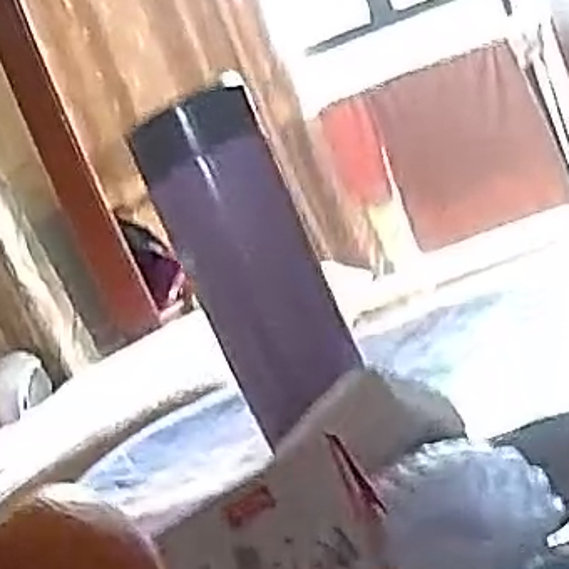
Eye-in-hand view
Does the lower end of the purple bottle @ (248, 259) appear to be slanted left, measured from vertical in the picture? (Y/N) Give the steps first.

Ends: lower (320, 422); upper (181, 98)
Result: N

